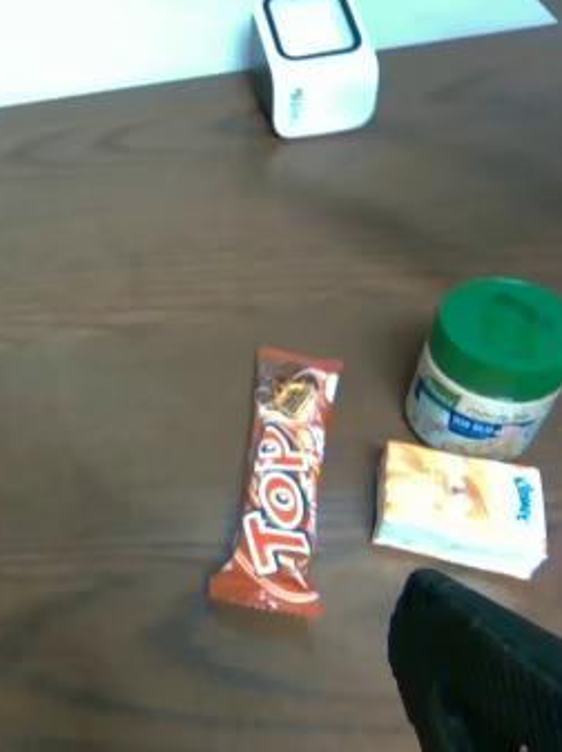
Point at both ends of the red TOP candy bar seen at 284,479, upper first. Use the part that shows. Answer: 299,352 and 268,611
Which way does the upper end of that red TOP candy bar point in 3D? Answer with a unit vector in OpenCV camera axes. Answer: [0.10, -0.78, 0.62]
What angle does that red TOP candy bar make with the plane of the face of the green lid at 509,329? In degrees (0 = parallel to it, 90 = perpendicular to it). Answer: 1°
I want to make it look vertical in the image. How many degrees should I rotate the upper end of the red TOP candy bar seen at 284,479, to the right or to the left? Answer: turn it 7° left
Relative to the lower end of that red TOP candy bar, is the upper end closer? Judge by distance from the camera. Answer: no
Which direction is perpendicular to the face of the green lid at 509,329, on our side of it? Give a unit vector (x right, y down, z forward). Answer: [0.06, -0.60, -0.80]
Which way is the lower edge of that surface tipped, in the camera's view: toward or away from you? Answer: toward
